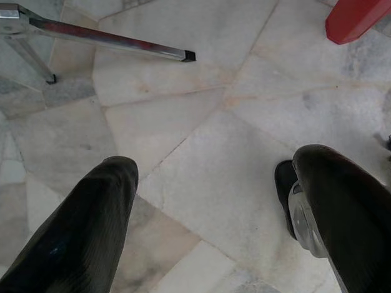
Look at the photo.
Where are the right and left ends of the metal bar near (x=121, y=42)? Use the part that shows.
(x=195, y=57) and (x=29, y=23)
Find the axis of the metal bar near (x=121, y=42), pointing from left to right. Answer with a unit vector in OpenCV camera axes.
(0.71, -0.10, 0.69)
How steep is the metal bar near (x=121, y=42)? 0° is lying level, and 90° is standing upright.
56 degrees
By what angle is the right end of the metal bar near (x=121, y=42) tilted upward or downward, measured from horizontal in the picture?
downward by 12 degrees
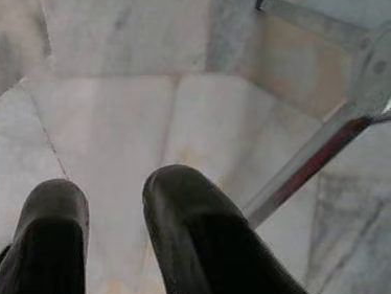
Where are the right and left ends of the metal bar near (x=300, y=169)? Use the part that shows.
(x=362, y=109) and (x=246, y=222)
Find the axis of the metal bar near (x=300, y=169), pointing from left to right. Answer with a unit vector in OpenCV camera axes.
(0.37, -0.61, -0.70)
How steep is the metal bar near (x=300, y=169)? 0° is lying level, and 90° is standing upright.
56 degrees
